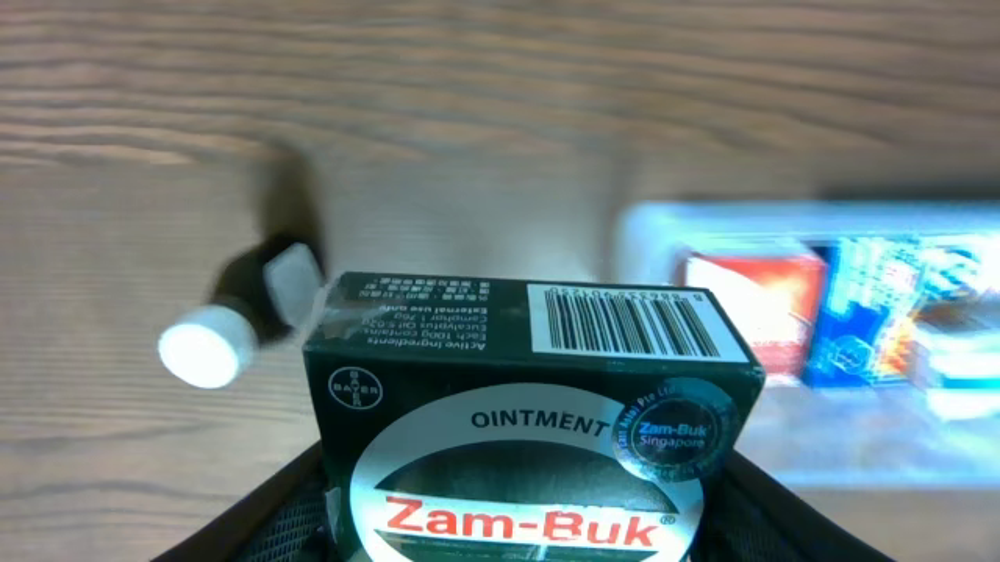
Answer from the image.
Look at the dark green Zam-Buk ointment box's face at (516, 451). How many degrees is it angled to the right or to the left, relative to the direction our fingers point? 1° left
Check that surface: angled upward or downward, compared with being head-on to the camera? down
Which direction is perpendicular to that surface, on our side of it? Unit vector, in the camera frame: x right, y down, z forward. (-0.03, 0.43, -0.90)
